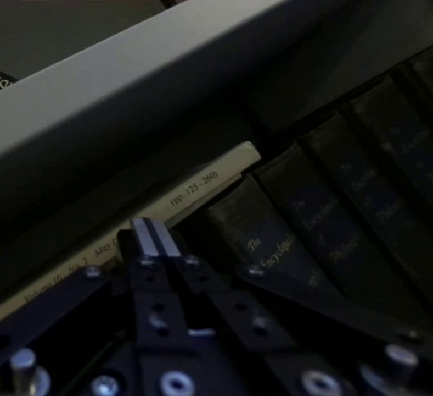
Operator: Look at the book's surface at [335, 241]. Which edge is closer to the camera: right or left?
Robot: The left edge.
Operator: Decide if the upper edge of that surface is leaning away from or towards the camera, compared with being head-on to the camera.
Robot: Away from the camera.
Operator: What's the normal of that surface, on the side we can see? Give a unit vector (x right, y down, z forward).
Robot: x=0.54, y=-0.23, z=-0.81
